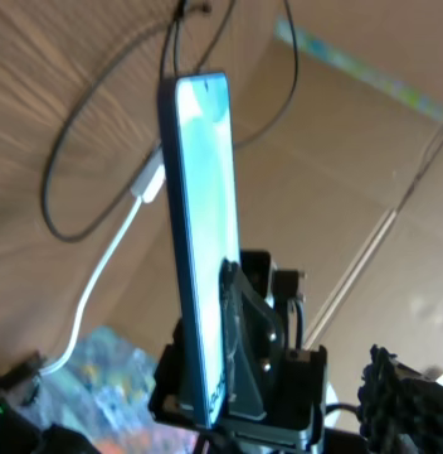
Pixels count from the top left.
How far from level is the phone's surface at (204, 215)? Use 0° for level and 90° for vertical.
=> 32 degrees
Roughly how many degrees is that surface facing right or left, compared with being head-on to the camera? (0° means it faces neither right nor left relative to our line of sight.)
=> Right by 70 degrees
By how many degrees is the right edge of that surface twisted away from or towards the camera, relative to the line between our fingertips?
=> Away from the camera by 65 degrees
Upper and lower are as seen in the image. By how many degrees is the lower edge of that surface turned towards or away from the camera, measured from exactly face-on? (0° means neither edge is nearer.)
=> Away from the camera by 4 degrees
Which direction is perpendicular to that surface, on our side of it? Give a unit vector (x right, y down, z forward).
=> (0.95, 0.04, -0.31)
